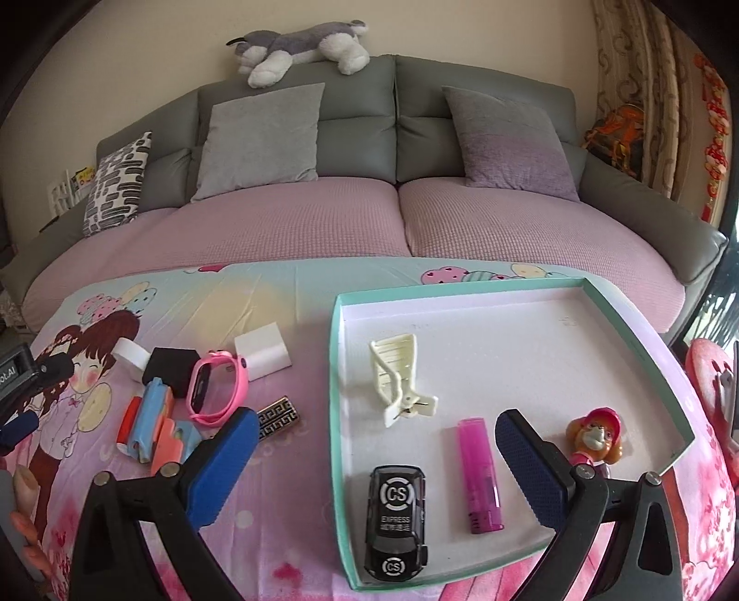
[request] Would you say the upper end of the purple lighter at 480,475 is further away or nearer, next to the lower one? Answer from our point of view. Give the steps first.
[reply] Ends: upper 470,417; lower 487,532
Axis, lower to upper (right, down, forward): (0.03, -0.60, 0.80)
Result: Further away
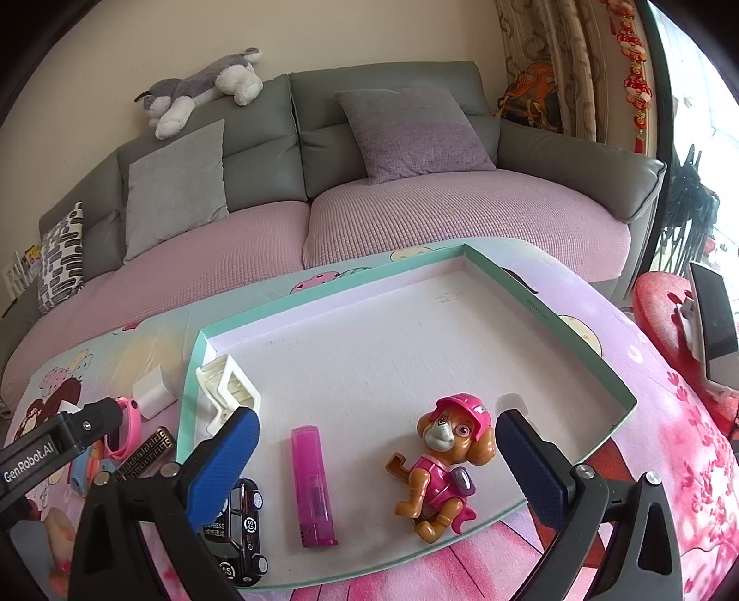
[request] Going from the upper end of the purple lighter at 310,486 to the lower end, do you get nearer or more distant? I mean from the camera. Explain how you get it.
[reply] Ends: lower 318,546; upper 304,425
Axis, upper to lower (right, down, forward): (0.19, 0.56, -0.81)
Result: Nearer
